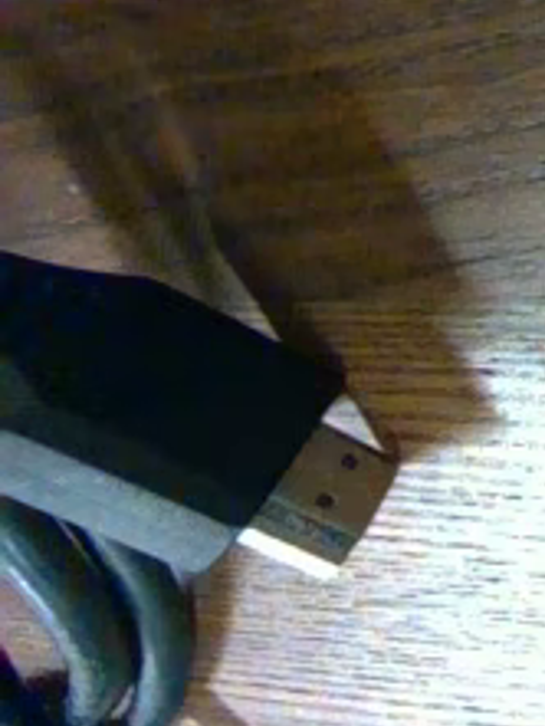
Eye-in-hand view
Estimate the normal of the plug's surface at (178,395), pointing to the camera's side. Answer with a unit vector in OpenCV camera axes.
(0.27, -0.35, -0.90)
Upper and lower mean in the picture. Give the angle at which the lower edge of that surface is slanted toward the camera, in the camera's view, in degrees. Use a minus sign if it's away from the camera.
20
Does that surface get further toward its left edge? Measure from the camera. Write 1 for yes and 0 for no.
0
